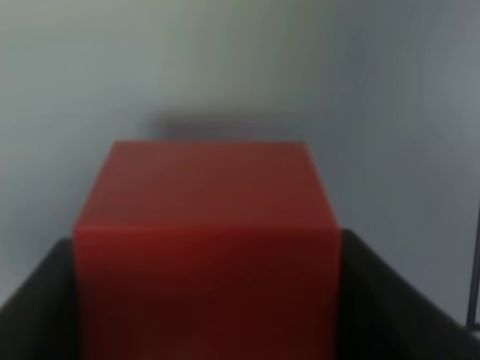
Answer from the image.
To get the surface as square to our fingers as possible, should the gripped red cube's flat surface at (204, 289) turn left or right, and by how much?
turn it right by 3°

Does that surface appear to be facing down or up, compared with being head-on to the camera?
down

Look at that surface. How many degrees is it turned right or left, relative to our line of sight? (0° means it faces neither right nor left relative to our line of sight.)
right by 2°

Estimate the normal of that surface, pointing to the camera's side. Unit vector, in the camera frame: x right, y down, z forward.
(0.08, 0.34, -0.94)

